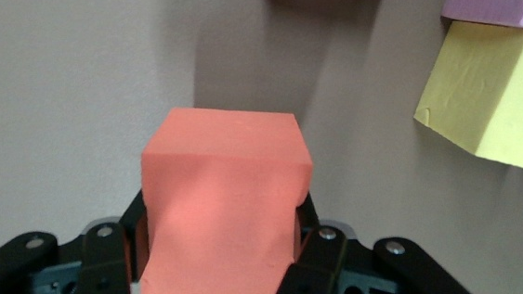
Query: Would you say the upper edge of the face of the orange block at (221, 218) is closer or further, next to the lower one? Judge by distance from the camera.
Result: closer
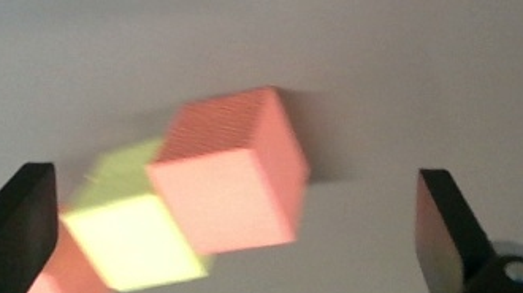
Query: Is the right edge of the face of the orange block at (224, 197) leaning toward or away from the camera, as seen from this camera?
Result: toward the camera
